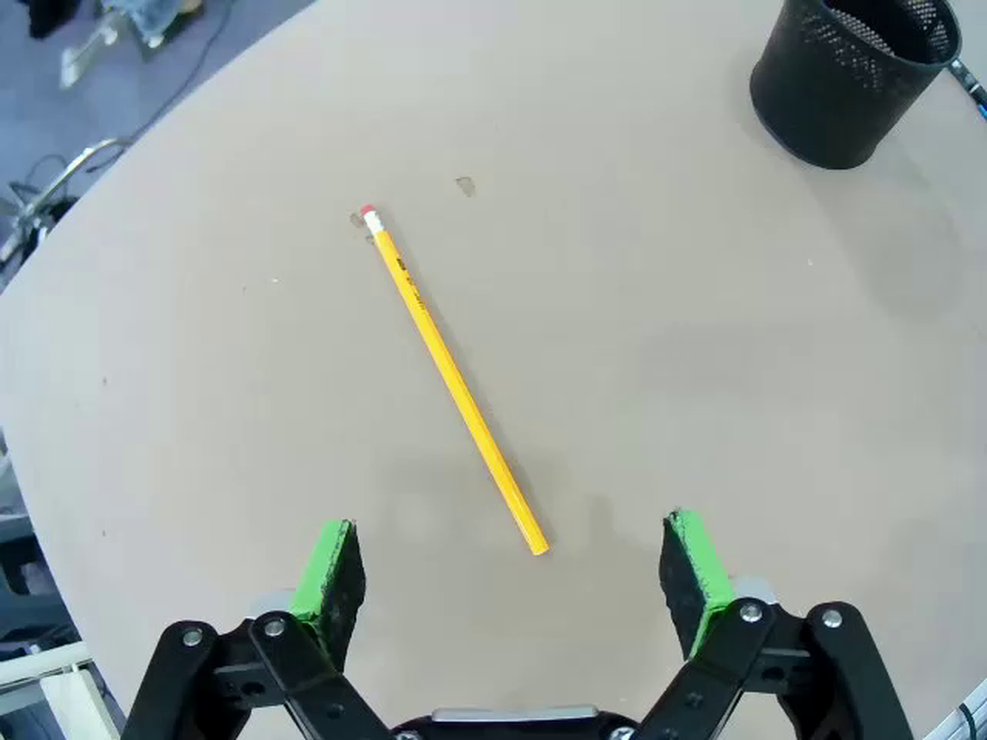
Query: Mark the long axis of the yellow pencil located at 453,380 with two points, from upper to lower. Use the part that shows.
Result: 366,206 and 543,552
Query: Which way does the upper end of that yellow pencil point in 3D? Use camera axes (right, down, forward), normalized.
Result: (-0.46, -0.87, 0.17)
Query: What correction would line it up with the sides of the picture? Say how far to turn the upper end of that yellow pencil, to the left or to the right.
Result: turn it to the right by 27 degrees
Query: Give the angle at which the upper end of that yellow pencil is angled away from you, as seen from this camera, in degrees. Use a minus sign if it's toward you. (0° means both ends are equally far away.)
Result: 12
